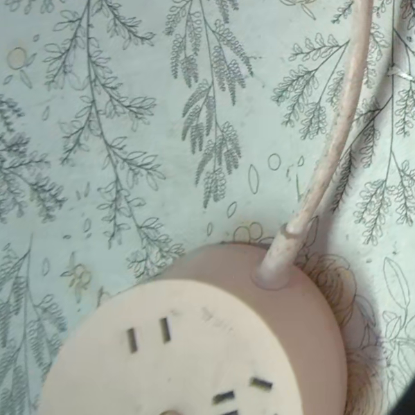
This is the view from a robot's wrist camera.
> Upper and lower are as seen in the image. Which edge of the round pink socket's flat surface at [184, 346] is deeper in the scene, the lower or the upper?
The lower edge
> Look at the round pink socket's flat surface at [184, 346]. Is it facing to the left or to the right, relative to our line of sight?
To the left
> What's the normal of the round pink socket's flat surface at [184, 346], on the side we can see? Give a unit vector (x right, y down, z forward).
x=-0.63, y=0.24, z=-0.74
